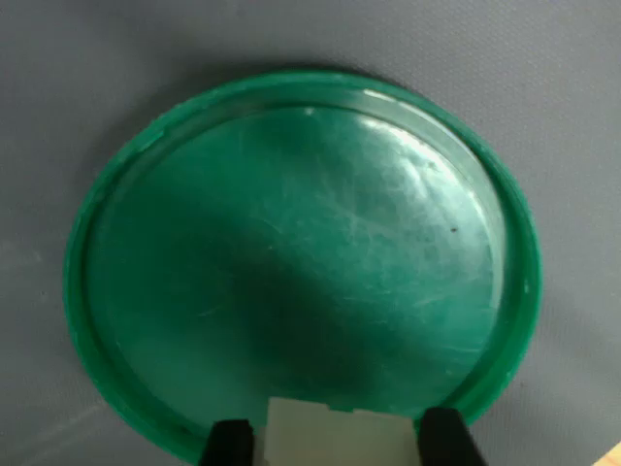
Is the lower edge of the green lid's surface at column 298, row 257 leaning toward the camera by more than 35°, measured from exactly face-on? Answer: No.
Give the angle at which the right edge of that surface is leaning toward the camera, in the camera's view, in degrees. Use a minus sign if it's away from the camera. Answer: -1
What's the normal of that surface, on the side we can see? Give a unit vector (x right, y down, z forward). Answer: [0.03, 0.41, -0.91]
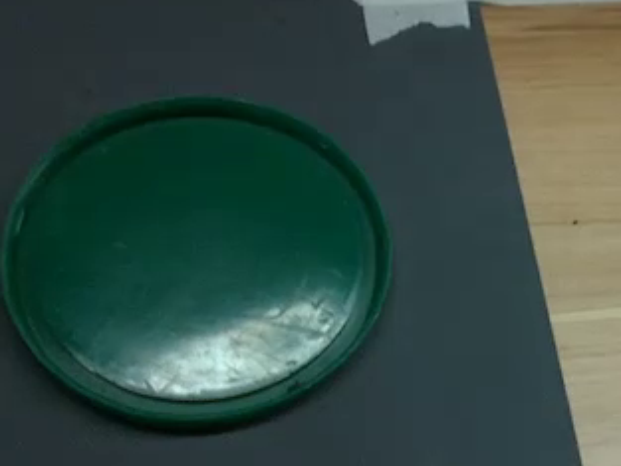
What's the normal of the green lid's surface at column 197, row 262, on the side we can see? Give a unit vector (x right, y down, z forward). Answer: [0.04, -0.50, -0.87]
